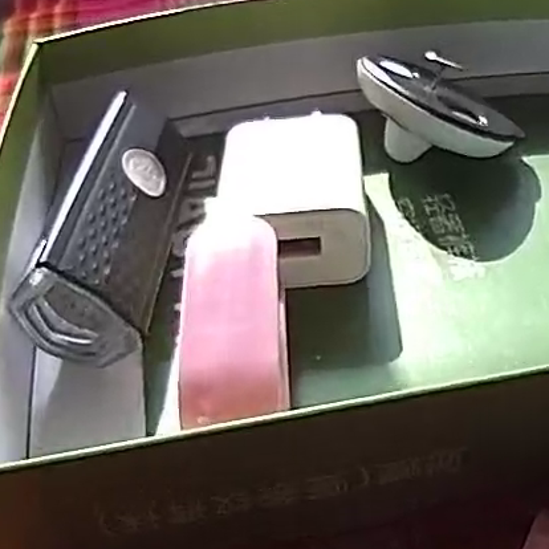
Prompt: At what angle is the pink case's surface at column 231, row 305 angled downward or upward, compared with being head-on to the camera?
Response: 40 degrees up

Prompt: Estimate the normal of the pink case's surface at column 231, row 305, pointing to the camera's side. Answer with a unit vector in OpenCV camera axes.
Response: (-0.04, -0.67, -0.74)

